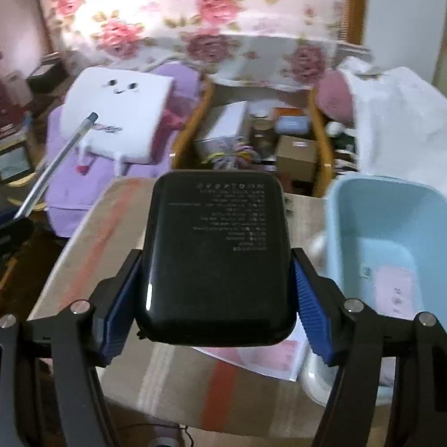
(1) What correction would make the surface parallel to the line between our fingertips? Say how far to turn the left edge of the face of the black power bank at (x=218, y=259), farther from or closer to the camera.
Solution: Turn it closer to the camera by 2°
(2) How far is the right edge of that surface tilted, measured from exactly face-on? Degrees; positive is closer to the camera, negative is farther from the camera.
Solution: 1
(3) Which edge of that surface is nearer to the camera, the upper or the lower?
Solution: Lower
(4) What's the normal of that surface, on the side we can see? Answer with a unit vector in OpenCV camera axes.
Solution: (0.00, -0.40, -0.92)
